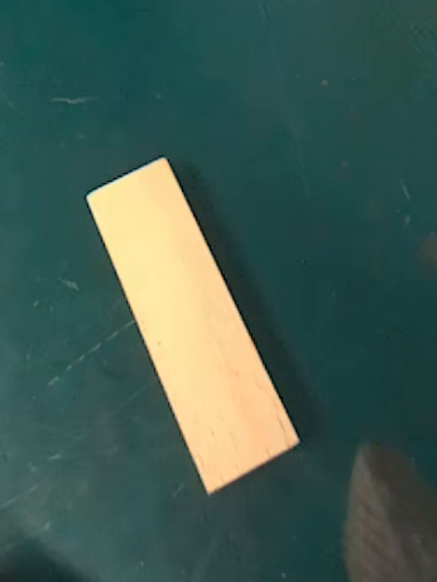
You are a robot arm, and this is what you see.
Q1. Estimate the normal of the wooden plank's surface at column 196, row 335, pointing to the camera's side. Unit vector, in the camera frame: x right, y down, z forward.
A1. x=0.03, y=-0.24, z=-0.97

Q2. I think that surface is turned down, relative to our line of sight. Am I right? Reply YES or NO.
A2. NO

